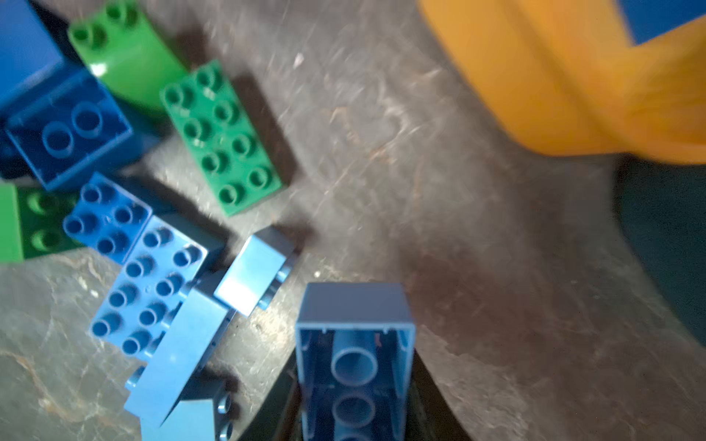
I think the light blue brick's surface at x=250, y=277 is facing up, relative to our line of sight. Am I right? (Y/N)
N
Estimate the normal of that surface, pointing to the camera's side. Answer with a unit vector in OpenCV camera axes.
[0.06, 0.09, -0.99]
